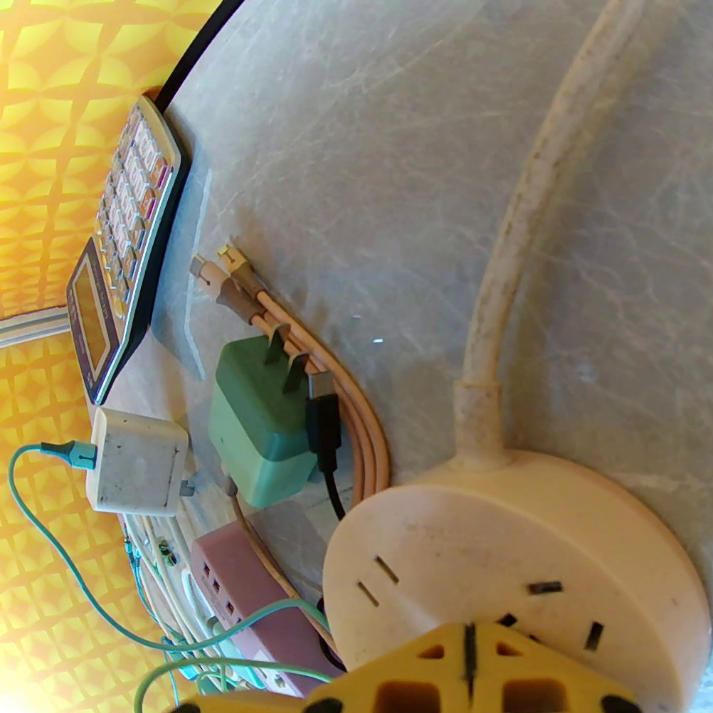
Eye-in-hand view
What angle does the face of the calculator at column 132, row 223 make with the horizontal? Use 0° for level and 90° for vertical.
6°
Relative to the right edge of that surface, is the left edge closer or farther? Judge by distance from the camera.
farther
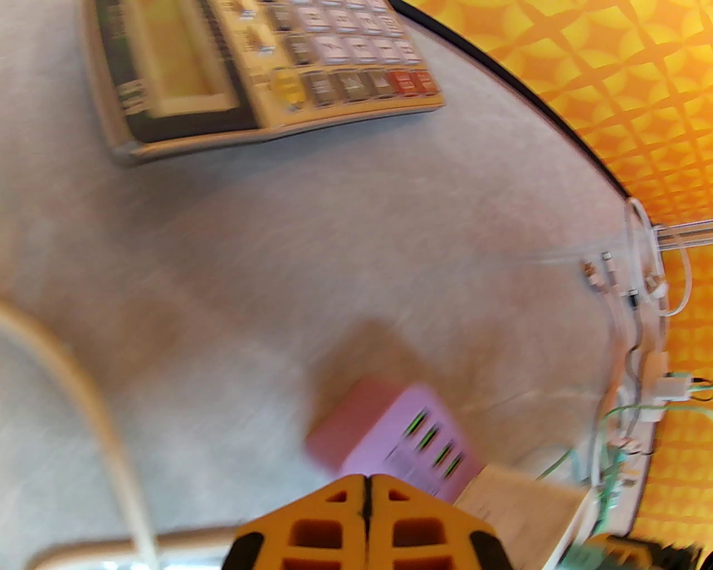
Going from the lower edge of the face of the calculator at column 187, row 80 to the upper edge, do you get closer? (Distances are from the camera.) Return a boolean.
false
